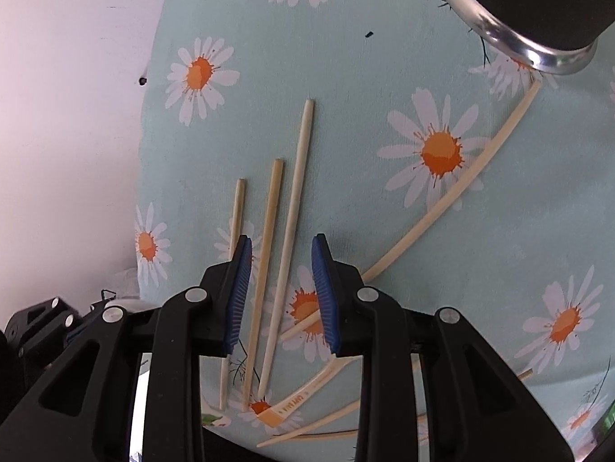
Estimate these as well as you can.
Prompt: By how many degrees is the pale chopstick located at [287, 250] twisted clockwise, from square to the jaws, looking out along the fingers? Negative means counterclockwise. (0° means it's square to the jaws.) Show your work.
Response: Ends: upper [309, 99]; lower [261, 398]
Axis, lower to upper (right, down, forward): x=0.16, y=-0.95, z=-0.26
Fingers: x=-0.10, y=-0.44, z=0.89
Result: 8

